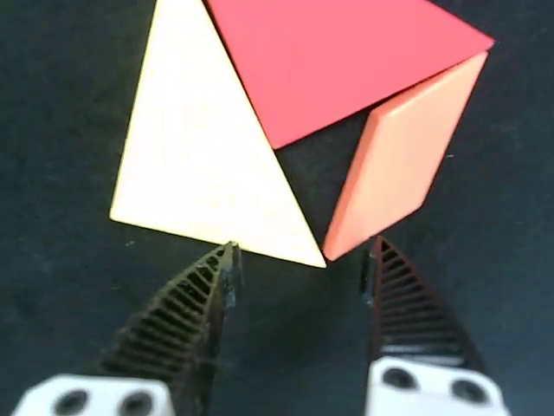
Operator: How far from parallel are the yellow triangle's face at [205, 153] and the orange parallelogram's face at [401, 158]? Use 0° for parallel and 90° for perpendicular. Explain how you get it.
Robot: Normal (right, down, forward): (0.21, 0.46, -0.86)
Other normal: (0.29, 0.49, -0.82)
Result: 6 degrees.
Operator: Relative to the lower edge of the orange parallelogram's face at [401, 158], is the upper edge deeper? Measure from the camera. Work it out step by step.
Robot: Normal (right, down, forward): (0.29, 0.49, -0.82)
Result: Nope.
